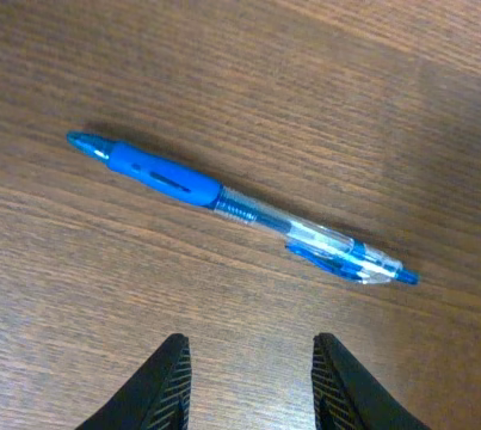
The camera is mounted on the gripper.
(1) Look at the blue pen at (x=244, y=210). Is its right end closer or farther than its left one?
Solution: Farther
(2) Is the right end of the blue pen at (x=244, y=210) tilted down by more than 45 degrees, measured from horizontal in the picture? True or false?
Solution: False
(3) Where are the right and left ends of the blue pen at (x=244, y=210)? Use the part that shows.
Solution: (x=415, y=286) and (x=68, y=132)
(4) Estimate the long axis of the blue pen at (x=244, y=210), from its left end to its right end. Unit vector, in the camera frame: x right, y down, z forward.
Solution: (0.90, 0.40, 0.16)
